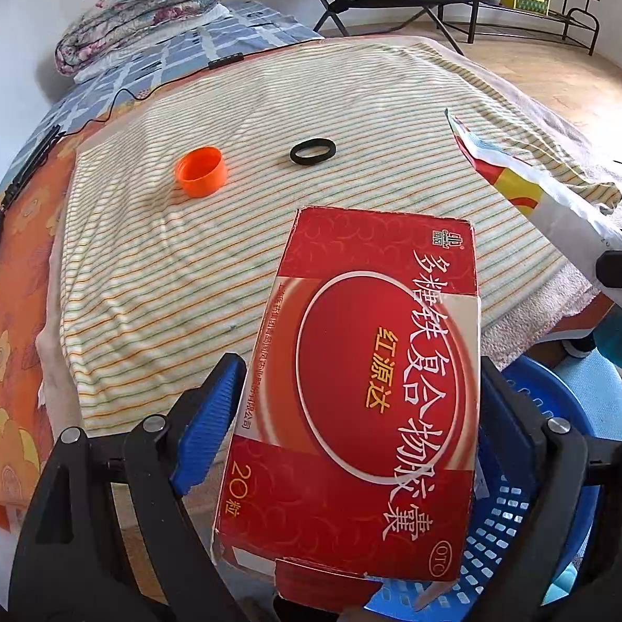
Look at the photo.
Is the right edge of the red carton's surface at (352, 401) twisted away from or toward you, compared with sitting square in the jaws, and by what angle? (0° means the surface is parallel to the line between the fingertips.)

toward by 1°

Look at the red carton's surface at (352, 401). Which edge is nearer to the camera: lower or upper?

lower

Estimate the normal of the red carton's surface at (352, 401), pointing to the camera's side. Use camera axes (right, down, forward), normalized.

[-0.12, -0.49, -0.86]

